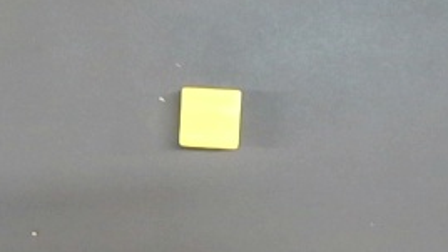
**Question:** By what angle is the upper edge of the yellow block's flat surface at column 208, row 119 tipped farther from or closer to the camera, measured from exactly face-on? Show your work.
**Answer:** Normal (right, down, forward): x=-0.08, y=0.08, z=-0.99
Result: Closer to the camera by 4°.

